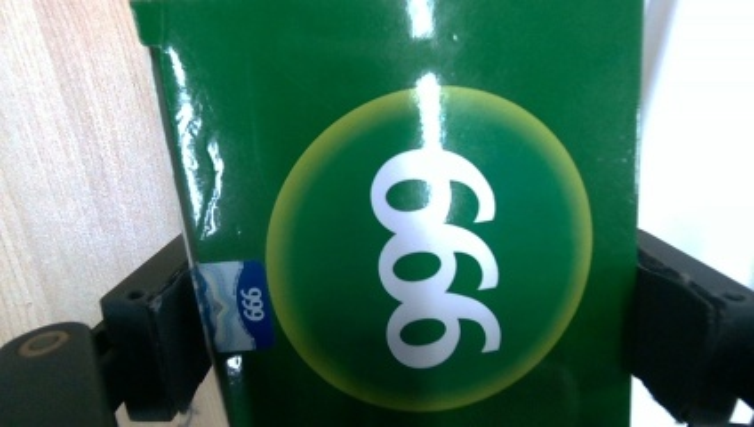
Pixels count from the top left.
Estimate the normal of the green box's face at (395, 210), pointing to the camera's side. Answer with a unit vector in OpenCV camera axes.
x=0.09, y=0.19, z=-0.98
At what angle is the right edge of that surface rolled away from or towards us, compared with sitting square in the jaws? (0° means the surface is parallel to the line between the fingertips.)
away by 4°
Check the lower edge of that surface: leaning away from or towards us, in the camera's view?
away
